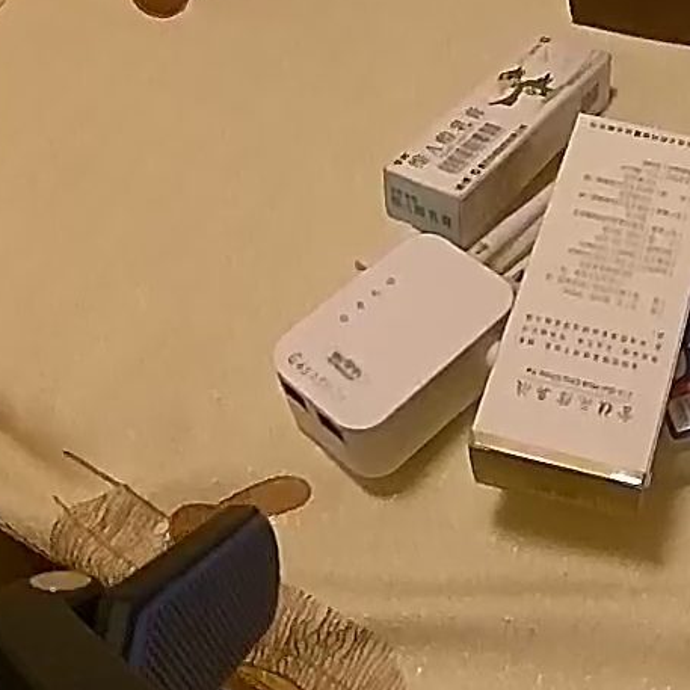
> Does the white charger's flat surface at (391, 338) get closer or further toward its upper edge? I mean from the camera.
Further
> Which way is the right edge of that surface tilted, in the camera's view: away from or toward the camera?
Toward the camera
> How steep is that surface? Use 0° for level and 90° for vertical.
4°
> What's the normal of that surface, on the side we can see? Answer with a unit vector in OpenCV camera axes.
(-0.18, -0.58, -0.79)
